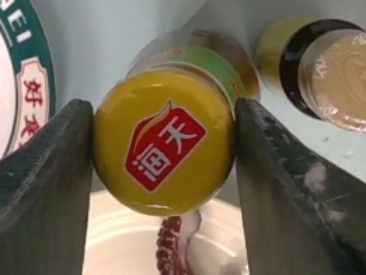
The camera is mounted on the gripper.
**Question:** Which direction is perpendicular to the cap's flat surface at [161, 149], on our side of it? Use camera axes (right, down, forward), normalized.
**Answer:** (-0.02, 0.26, -0.97)

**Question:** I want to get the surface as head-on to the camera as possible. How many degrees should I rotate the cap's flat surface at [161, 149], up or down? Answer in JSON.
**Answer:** {"turn": "up", "degrees": 16}

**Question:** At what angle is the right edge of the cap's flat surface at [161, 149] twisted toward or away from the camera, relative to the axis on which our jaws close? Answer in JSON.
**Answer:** {"direction": "toward", "degrees": 3}

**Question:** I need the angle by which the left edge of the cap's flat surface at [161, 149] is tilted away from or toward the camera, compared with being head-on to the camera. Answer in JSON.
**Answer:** {"direction": "away", "degrees": 3}

